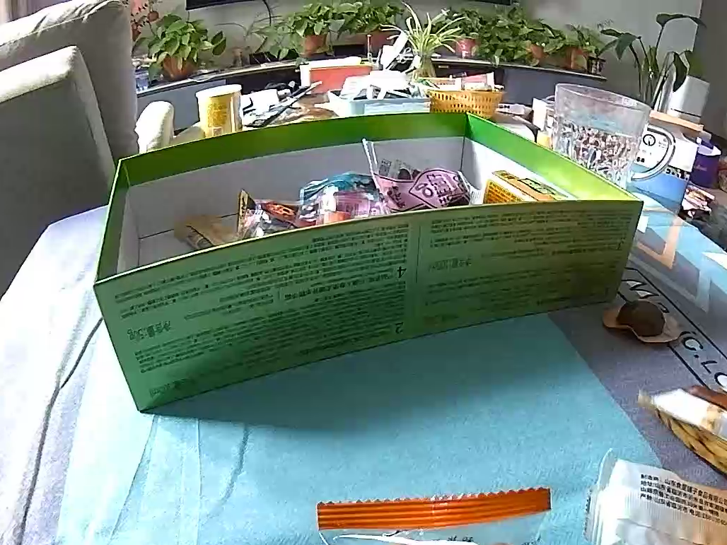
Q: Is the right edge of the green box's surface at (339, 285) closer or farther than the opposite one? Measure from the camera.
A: farther
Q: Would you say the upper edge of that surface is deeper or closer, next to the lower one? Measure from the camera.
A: closer
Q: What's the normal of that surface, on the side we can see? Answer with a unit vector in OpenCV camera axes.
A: [0.33, 0.46, -0.82]
